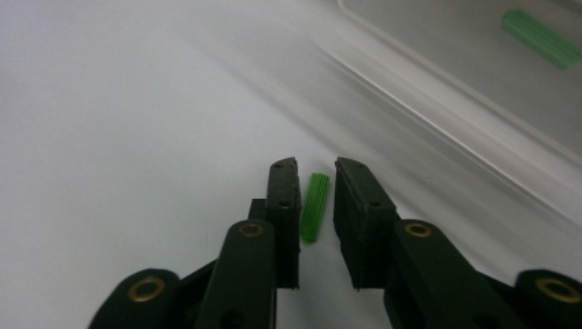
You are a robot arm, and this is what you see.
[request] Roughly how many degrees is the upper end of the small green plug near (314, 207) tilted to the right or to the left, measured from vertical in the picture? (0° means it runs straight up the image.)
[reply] right by 12°
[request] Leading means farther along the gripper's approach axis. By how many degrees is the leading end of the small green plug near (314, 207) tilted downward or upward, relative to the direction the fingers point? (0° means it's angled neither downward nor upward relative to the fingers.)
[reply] up by 59°
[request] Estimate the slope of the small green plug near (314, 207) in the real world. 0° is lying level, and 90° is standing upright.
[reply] 1°
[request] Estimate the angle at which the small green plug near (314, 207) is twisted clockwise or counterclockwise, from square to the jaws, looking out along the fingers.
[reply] CW by 15°
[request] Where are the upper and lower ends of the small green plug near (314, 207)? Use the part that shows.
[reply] (322, 173) and (306, 243)
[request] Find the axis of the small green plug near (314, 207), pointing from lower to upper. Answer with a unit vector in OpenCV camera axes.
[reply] (0.23, -0.95, 0.22)
